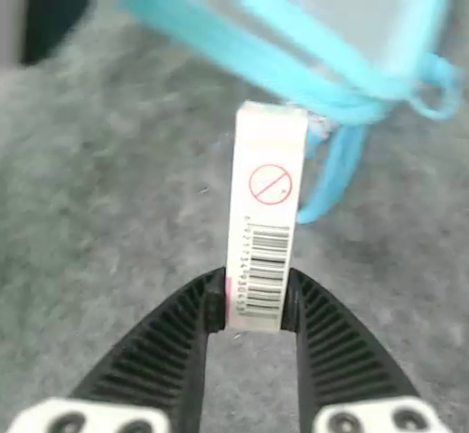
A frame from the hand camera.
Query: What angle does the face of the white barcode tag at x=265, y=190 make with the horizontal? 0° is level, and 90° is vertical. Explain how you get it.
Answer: Normal (right, down, forward): x=-0.09, y=0.50, z=-0.86
Up: x=-0.04, y=0.07, z=-1.00
Result: 26°.
